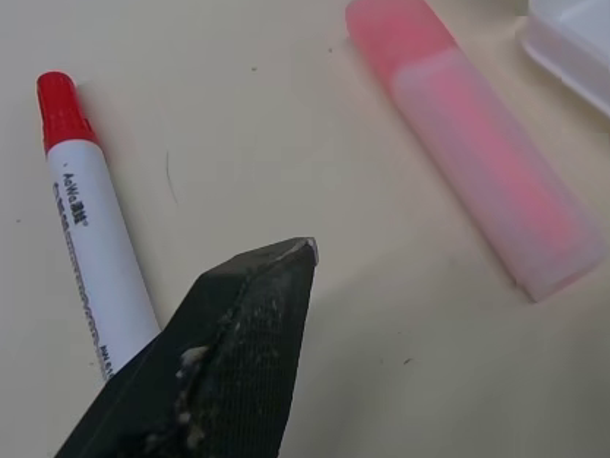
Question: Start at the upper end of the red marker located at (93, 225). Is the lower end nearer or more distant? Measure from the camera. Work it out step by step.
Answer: Ends: lower (133, 370); upper (52, 72)
Axis, upper to lower (right, down, forward): (0.36, 0.76, -0.54)
Result: nearer

